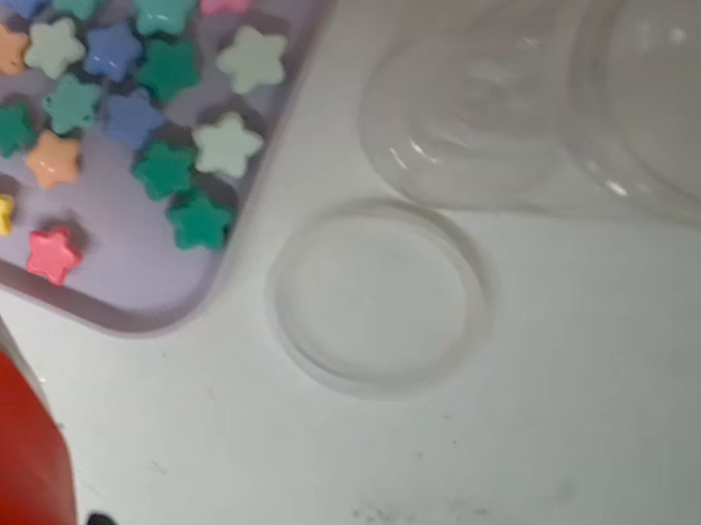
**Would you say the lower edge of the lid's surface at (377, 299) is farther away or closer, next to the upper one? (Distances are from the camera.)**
Farther away

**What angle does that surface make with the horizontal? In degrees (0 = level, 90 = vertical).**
0 degrees

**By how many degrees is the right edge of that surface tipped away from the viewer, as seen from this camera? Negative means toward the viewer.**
20

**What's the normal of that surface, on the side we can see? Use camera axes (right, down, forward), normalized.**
[0.31, 0.09, -0.94]

